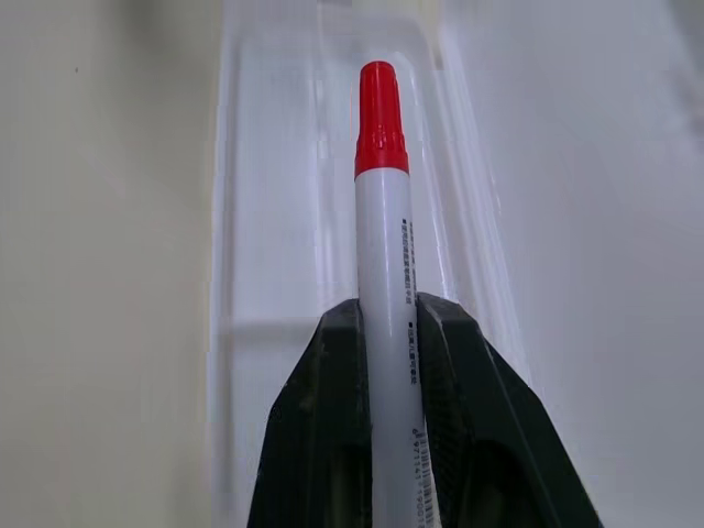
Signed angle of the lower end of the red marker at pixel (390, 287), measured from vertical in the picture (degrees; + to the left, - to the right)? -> -3
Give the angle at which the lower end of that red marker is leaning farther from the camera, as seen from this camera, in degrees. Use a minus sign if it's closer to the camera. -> -21
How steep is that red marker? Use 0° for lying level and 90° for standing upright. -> 1 deg
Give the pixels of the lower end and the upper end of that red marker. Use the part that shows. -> (403, 527) and (376, 61)
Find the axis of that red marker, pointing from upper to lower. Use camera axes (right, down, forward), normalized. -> x=0.03, y=0.94, z=-0.33
